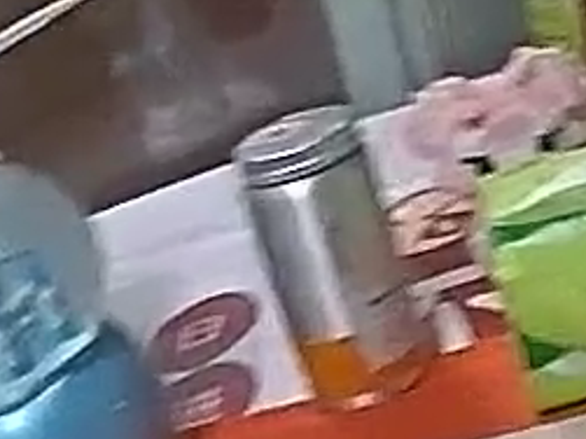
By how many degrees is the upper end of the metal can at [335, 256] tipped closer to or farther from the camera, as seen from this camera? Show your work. Ends: upper [282, 117]; lower [390, 394]
Axis, lower to upper (right, down, forward): [-0.38, -0.88, -0.28]
Result: closer to the camera by 19 deg
